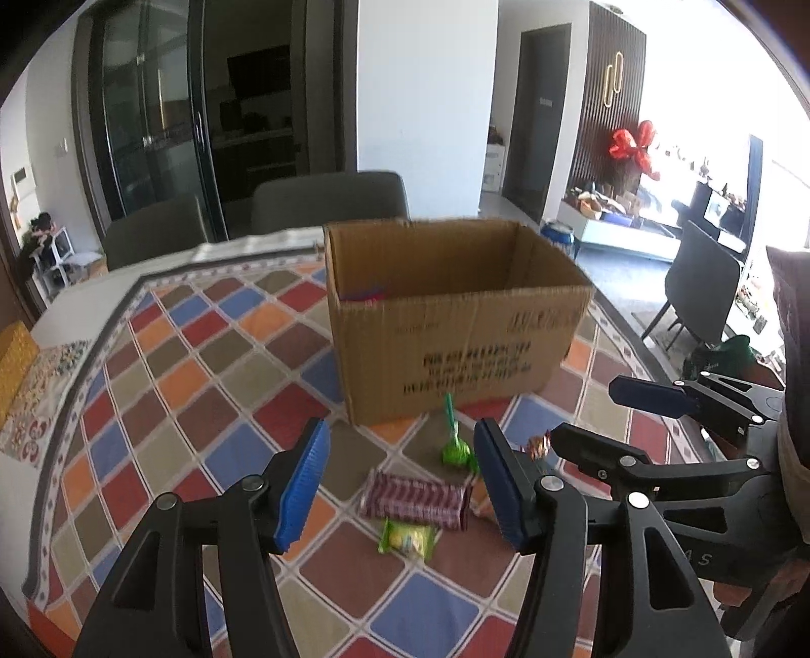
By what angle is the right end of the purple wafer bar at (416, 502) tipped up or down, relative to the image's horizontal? down by 13°
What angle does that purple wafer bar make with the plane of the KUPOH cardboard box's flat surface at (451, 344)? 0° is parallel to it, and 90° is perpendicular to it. 27°
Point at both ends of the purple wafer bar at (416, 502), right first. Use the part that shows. (469, 512) and (363, 488)
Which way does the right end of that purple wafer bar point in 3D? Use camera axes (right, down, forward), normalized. (0.97, 0.18, -0.17)
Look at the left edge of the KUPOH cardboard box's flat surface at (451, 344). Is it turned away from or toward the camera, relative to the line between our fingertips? toward the camera
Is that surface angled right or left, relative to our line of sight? right
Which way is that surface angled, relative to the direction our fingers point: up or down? down
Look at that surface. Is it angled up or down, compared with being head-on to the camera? down
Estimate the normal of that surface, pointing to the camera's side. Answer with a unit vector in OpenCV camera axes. (0.21, 0.67, -0.72)
